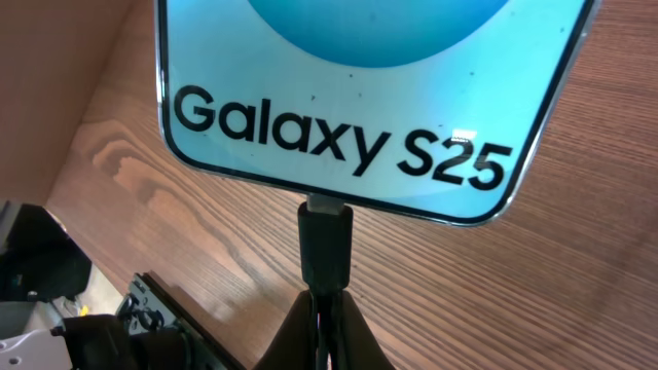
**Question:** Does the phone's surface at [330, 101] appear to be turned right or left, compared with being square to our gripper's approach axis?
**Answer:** left

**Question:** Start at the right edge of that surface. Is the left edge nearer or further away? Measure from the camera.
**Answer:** further away

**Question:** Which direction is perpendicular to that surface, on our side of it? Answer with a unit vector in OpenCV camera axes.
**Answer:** [-0.14, 0.35, -0.92]

